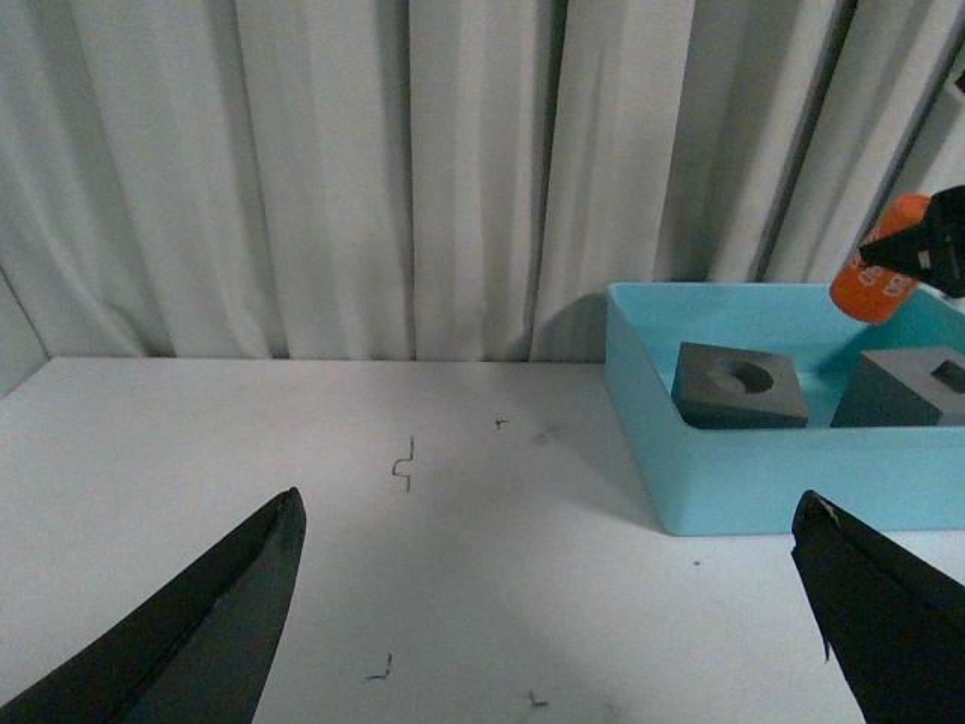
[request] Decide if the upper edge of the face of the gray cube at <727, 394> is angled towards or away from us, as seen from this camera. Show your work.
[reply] Normal (right, down, forward): x=0.01, y=-0.84, z=-0.54
Result: Away from us
